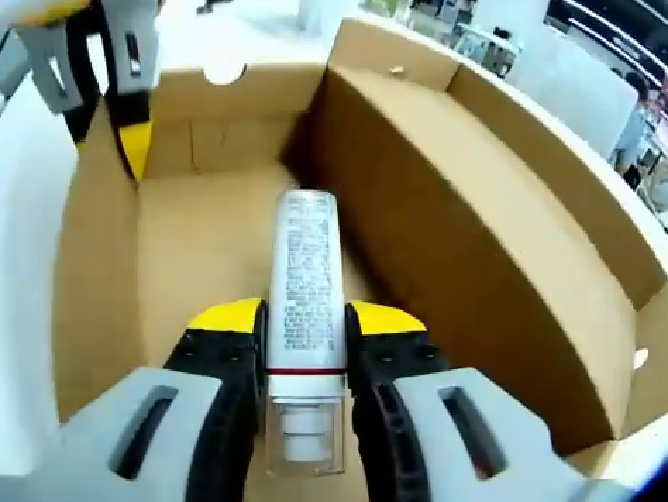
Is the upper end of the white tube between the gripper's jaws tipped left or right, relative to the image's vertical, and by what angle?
0°
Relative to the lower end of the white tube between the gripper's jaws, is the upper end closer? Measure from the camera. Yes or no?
no
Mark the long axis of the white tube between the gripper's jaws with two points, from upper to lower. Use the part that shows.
(306, 190) and (304, 474)
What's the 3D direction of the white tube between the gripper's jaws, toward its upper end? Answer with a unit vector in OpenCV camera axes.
x=-0.06, y=-0.90, z=0.44
